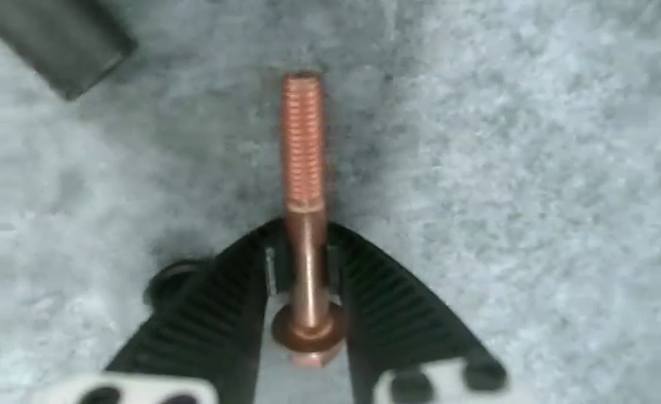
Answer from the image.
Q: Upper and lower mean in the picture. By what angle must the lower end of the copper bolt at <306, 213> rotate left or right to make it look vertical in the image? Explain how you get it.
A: Ends: lower <311, 366>; upper <301, 72>
Result: Turn it left by 2°.
